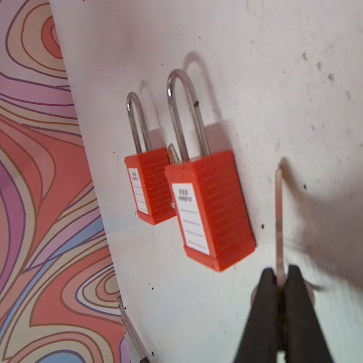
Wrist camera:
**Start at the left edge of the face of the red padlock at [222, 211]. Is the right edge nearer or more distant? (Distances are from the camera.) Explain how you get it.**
Normal (right, down, forward): [0.27, 0.03, -0.96]
Result: More distant

